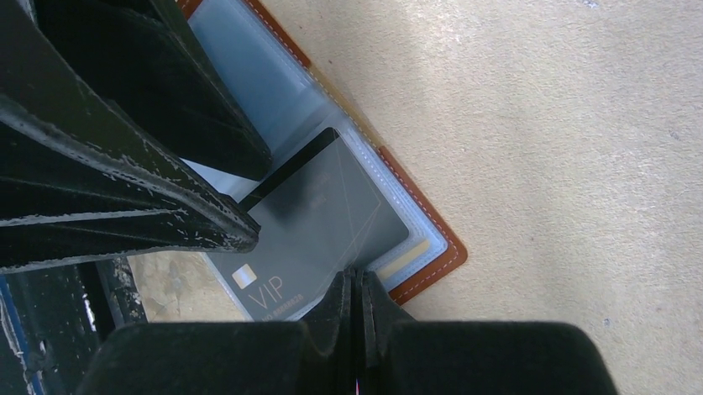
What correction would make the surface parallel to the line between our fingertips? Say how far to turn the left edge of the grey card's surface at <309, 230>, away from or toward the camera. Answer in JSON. {"turn": "toward", "degrees": 13}
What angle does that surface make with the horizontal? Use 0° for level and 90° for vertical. 3°
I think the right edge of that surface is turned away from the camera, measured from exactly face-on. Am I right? nope
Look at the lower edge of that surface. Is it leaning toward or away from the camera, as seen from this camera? away
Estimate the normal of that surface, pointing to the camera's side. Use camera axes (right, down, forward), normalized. (-0.25, 0.14, -0.96)
